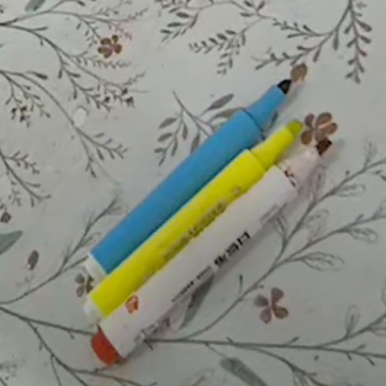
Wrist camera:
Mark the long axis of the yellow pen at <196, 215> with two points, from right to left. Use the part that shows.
<299, 122> and <93, 309>
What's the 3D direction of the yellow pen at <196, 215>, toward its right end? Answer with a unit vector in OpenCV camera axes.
x=0.76, y=-0.64, z=0.11
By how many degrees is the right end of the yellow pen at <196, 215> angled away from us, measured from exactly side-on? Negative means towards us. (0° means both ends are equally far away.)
6
